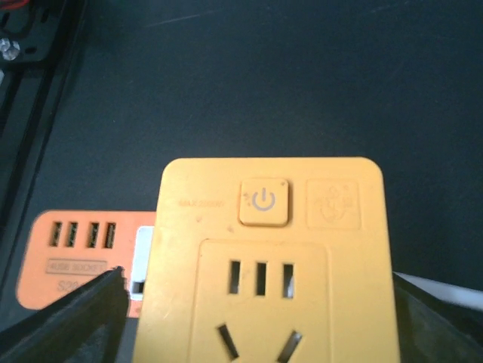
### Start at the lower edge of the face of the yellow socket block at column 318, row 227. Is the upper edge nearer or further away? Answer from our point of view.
Further away

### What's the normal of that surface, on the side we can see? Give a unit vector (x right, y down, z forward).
x=-0.15, y=-0.34, z=-0.93

